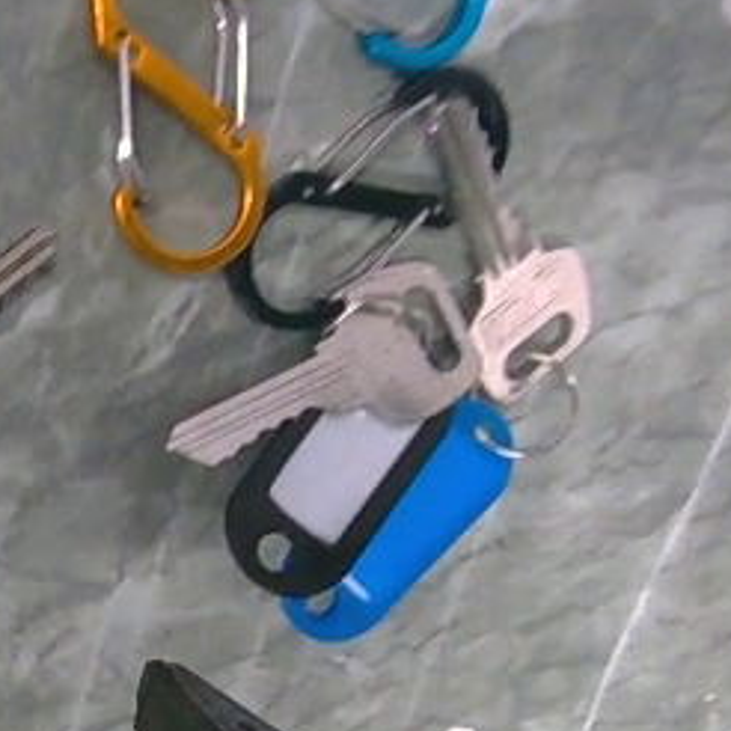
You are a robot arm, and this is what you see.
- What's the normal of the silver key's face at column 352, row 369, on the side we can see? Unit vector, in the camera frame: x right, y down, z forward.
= [0.45, -0.13, -0.88]
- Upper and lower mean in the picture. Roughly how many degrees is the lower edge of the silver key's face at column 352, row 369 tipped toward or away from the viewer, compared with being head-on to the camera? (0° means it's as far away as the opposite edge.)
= 8 degrees toward
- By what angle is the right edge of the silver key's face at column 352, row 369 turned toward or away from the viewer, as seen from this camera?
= 27 degrees away
